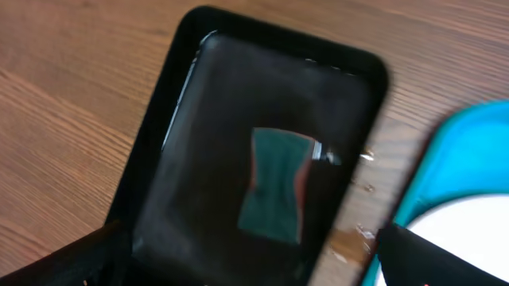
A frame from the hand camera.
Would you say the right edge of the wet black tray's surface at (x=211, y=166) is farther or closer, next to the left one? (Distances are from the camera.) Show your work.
Normal (right, down, forward): [-0.22, -0.05, -0.97]
Result: Closer.
